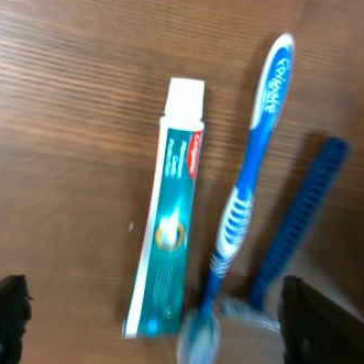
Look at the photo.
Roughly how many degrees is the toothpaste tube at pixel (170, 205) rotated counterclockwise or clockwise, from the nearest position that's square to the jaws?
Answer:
6 deg clockwise
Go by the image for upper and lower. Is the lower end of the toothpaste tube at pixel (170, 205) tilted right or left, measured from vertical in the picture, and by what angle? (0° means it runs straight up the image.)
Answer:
7 deg left
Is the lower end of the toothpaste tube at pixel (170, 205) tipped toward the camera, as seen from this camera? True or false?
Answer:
False
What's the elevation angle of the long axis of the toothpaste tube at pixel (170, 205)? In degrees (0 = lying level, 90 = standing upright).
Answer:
1 deg
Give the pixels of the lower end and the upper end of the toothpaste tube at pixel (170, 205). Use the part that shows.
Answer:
(152, 341) and (186, 78)
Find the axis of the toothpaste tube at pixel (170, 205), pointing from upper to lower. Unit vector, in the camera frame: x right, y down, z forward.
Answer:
(-0.13, 0.96, 0.26)
